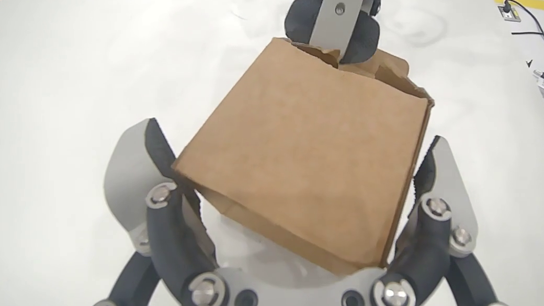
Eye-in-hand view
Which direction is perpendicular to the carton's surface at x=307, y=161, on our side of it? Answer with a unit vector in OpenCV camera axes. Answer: x=-0.08, y=-0.45, z=-0.89
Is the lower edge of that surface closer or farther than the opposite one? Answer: Closer
